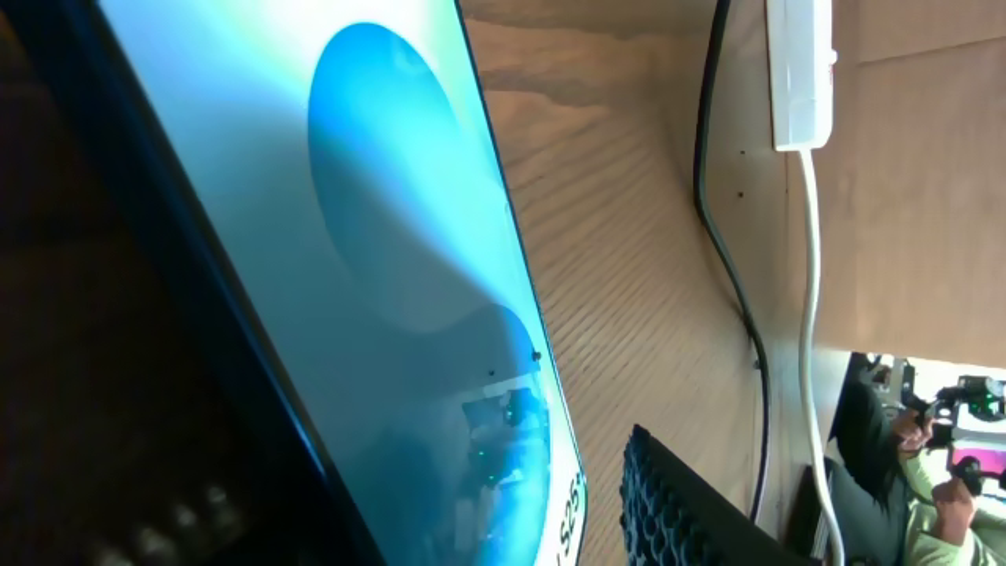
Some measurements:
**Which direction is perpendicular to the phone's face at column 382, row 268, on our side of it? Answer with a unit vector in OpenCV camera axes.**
x=0.81, y=-0.05, z=-0.58

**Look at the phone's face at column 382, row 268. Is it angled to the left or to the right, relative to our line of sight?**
to the right

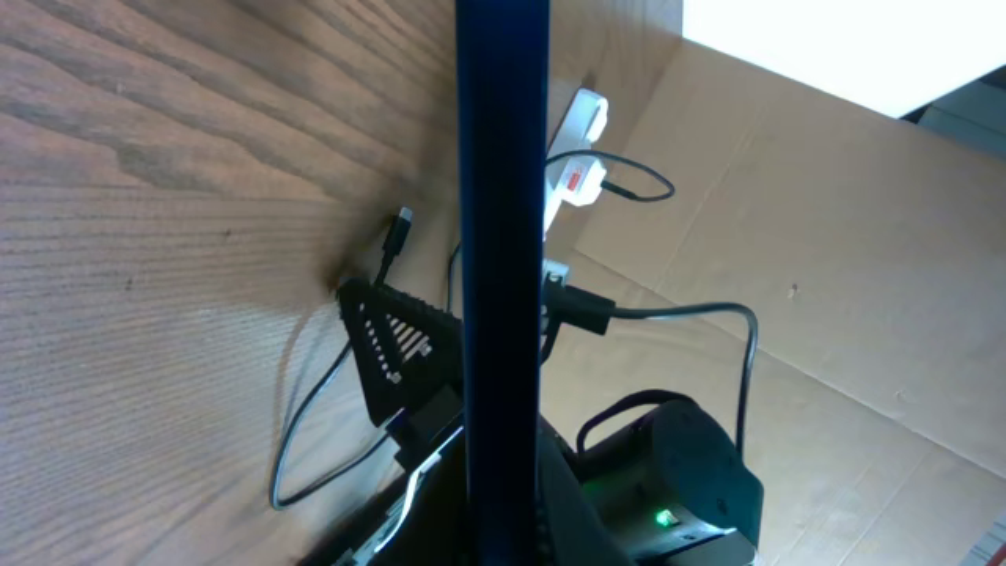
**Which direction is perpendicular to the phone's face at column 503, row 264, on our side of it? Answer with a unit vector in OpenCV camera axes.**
x=0.04, y=0.26, z=-0.96

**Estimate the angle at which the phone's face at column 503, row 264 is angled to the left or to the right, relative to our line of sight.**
to the right by 2 degrees

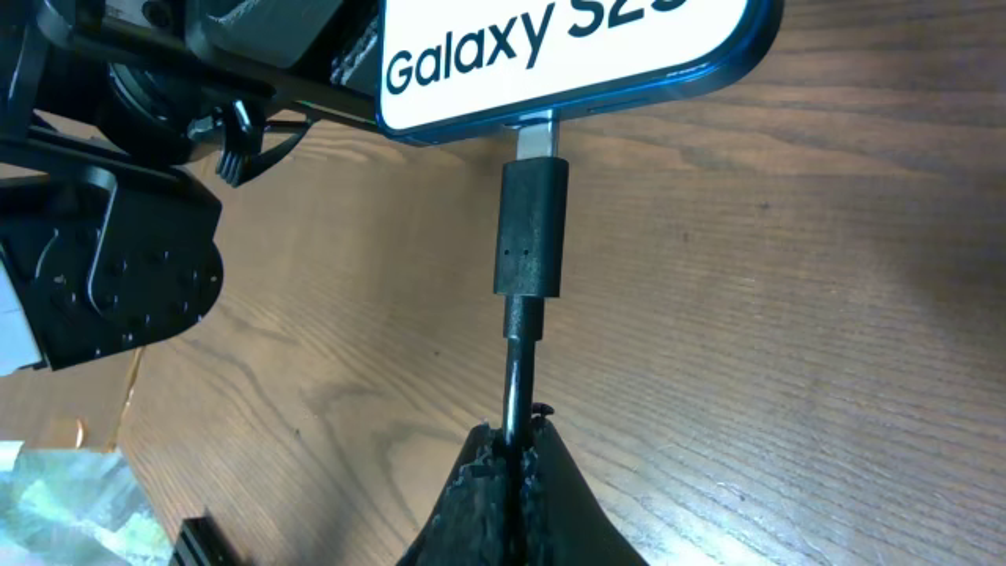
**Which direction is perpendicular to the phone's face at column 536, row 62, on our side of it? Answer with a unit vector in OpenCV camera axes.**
x=-0.58, y=0.00, z=-0.82

